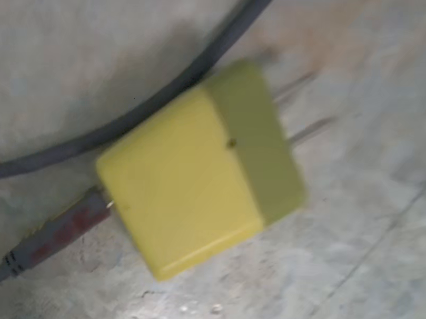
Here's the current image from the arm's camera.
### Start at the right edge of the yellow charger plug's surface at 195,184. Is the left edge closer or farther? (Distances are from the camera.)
Closer

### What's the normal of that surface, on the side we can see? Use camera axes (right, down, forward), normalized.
[0.31, 0.03, -0.95]

